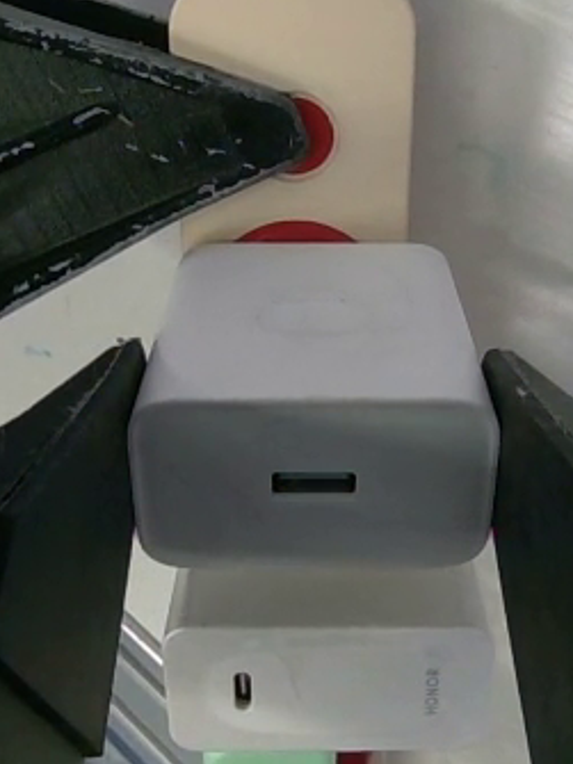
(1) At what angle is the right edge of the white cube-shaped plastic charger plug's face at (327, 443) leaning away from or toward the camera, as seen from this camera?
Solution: 0°
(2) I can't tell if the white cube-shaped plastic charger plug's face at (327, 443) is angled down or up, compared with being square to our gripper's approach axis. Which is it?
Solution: up
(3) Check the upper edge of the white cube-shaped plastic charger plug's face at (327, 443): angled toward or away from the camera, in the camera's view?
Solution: toward
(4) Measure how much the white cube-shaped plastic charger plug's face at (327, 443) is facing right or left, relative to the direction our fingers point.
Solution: 0°
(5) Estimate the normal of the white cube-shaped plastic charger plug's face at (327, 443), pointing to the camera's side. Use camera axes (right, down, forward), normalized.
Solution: x=-0.04, y=0.39, z=-0.92
